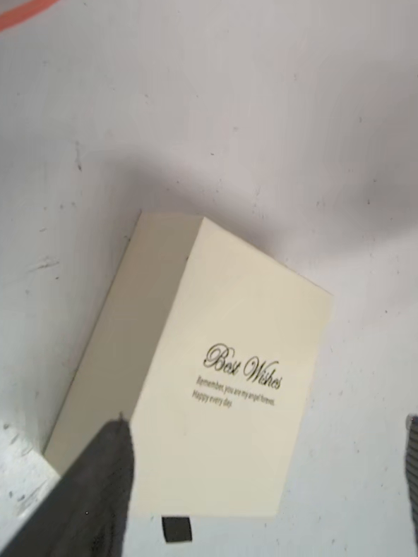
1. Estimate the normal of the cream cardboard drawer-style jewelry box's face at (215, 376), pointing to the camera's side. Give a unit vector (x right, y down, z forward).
[0.65, 0.15, -0.74]
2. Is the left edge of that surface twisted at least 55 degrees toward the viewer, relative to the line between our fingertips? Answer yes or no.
No.
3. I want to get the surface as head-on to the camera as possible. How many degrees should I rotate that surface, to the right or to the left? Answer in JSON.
{"turn": "left", "degrees": 44}
